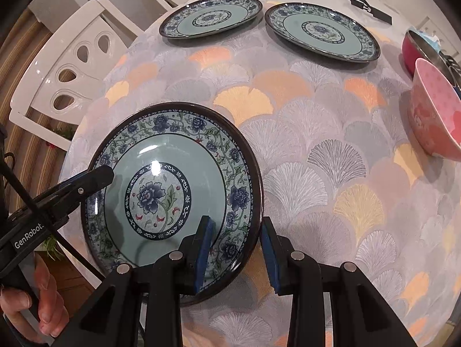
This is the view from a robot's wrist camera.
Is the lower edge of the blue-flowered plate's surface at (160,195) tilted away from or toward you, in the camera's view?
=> toward me
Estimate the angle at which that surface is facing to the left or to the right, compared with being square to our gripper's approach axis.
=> to the left by 8 deg
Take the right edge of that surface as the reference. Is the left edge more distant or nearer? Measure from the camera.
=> more distant
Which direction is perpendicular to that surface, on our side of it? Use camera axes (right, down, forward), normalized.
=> x=-0.13, y=-0.26, z=-0.96
